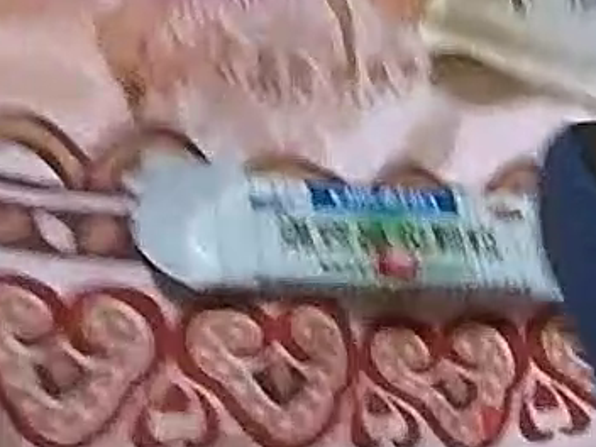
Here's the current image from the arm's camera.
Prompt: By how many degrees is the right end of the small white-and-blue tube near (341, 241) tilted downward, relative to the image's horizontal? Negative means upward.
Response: 5

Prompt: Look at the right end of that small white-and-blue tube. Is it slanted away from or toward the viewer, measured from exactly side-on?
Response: Away from the viewer

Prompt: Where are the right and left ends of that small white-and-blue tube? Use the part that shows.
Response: (564, 254) and (118, 217)

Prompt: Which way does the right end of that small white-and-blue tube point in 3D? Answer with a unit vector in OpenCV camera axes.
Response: (0.95, 0.10, 0.29)

